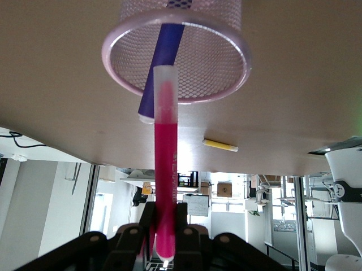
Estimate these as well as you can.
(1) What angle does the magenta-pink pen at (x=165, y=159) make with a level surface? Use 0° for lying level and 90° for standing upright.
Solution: 64°
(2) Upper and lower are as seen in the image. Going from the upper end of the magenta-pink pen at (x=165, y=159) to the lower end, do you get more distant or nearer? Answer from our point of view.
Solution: more distant
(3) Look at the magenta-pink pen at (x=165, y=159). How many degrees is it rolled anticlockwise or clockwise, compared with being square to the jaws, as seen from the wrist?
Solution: clockwise by 2°
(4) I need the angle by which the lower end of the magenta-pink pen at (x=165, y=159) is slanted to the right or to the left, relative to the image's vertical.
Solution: 0°
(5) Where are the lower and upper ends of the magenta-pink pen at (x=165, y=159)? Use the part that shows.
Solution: (x=165, y=261) and (x=166, y=65)
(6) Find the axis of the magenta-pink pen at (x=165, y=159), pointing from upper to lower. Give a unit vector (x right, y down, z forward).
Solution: (-0.02, 0.99, 0.16)
